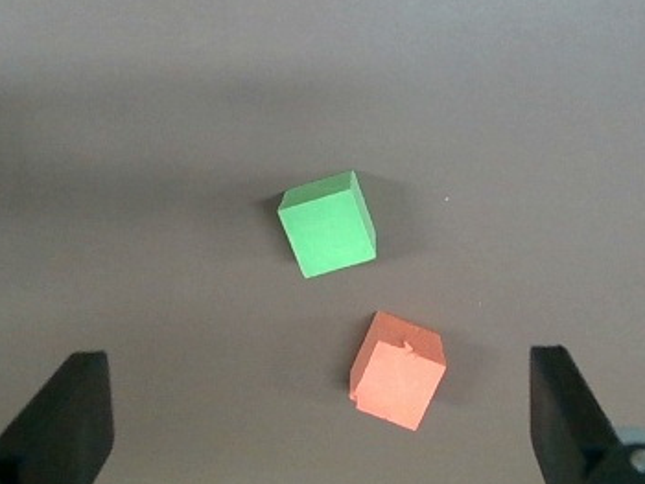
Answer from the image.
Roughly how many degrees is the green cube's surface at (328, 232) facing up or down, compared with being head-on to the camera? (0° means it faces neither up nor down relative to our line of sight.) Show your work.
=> Normal (right, down, forward): x=-0.07, y=0.33, z=-0.94
Result: Down by 18 degrees
